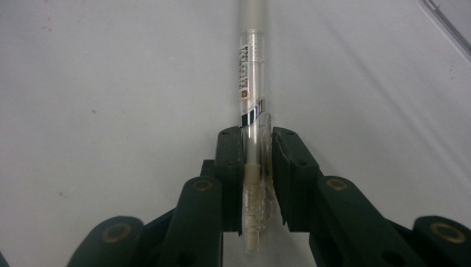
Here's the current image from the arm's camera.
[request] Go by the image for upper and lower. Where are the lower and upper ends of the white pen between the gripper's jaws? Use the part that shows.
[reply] x=261, y=252 and x=248, y=0
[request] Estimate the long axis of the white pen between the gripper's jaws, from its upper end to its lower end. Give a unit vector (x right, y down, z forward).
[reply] x=0.04, y=0.99, z=-0.15
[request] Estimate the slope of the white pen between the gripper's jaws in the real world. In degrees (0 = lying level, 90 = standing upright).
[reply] 4 deg
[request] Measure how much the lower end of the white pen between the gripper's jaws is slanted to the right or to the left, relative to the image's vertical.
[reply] to the right by 3 deg
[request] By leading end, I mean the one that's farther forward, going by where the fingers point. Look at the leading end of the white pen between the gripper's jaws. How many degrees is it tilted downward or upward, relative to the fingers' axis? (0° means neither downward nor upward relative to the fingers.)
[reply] upward by 64 deg
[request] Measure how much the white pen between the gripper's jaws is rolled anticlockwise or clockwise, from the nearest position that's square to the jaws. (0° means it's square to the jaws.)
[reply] anticlockwise by 3 deg
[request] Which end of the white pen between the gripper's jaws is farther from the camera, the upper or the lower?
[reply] the upper end
